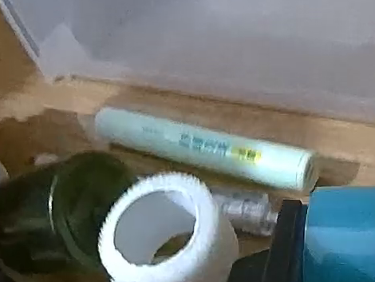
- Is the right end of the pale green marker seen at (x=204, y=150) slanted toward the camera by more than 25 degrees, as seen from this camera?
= Yes.
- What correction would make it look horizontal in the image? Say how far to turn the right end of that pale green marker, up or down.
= Turn it up by 16 degrees.
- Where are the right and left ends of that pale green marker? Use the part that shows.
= (x=317, y=180) and (x=92, y=116)
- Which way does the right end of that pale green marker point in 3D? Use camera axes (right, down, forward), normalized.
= (0.77, 0.21, -0.60)
